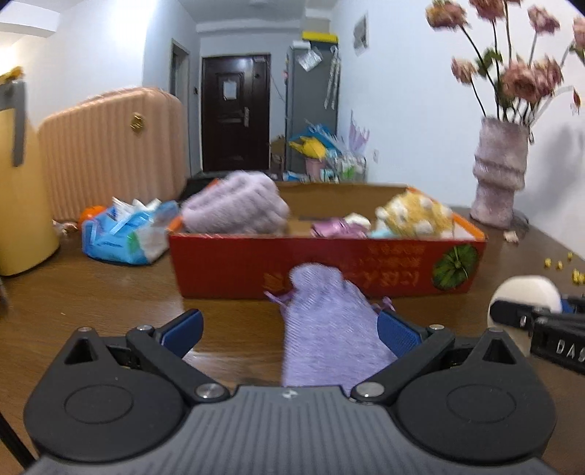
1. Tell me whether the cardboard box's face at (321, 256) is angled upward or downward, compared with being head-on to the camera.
Down
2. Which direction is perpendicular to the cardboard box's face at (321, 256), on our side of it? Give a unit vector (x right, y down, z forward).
(0.04, 0.45, -0.89)
